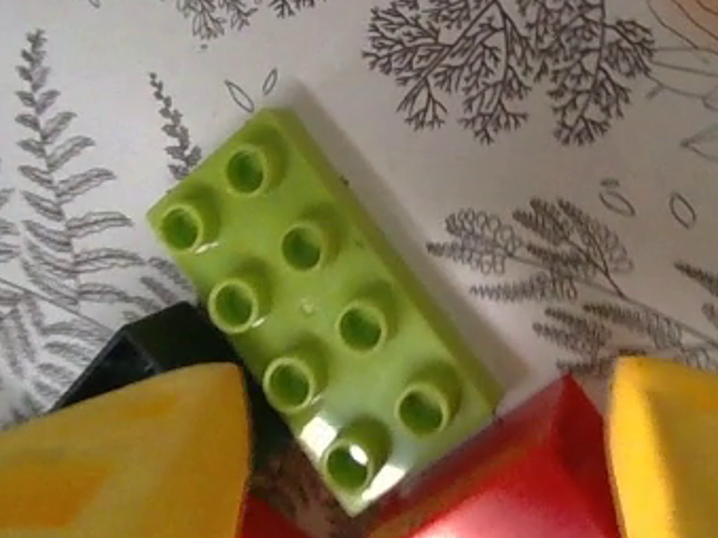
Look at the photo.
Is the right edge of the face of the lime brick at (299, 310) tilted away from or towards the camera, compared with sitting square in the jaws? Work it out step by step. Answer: Normal (right, down, forward): (-0.32, 0.17, -0.93)
Line between the fingertips: (1.00, -0.01, -0.07)
Result: Towards
